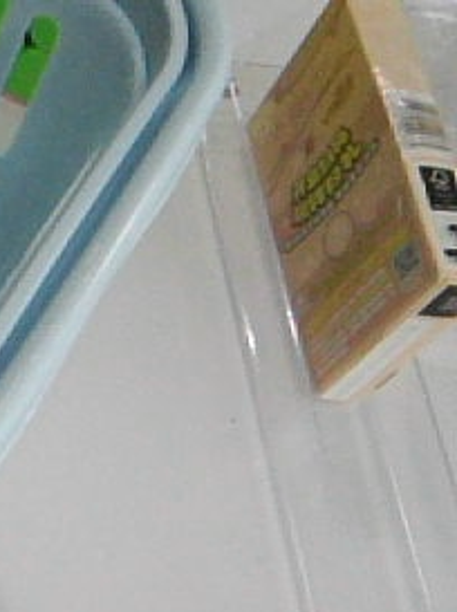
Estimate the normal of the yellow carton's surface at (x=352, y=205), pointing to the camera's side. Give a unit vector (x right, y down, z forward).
[-0.87, -0.09, -0.48]
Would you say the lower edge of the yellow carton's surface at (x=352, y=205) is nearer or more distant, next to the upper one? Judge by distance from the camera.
nearer
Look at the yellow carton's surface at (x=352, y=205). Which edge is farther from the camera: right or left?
left
